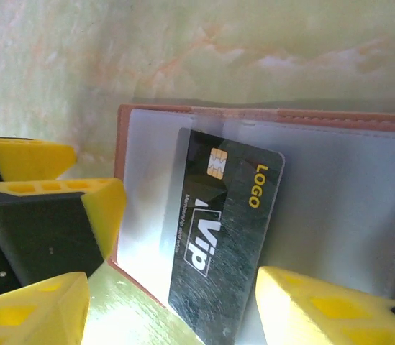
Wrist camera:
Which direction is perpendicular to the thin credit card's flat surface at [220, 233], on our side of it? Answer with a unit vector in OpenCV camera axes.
(-0.66, 0.04, -0.75)
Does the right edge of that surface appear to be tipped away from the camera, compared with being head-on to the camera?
No.
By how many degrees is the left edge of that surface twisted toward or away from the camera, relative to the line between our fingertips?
47° away.
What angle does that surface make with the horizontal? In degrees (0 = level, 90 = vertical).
1°.
